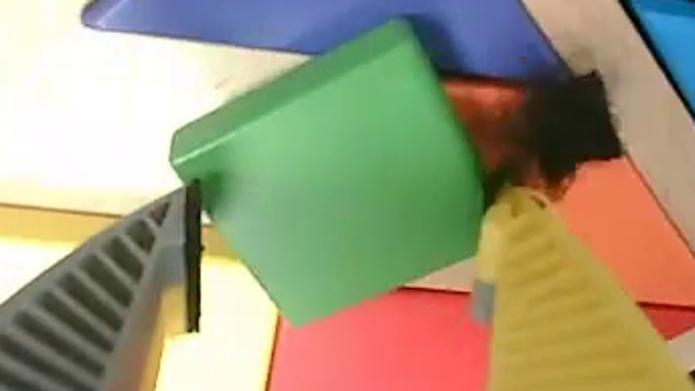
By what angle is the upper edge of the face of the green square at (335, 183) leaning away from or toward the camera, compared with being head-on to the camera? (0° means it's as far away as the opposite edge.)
33° toward.
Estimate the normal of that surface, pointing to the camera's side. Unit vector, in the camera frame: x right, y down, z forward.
(0.14, 0.56, -0.82)
